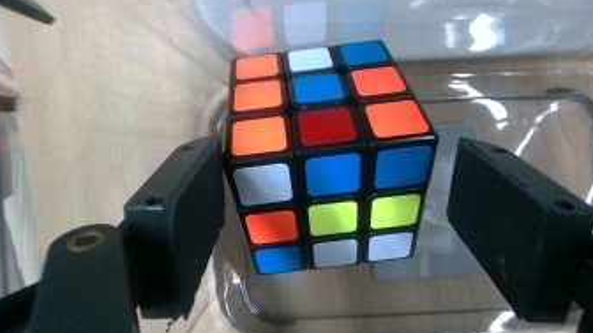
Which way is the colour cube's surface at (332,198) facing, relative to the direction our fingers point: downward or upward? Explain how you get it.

Normal (right, down, forward): (0.07, 0.67, -0.74)
Fingers: (0.00, -0.36, 0.93)
Result: Downward

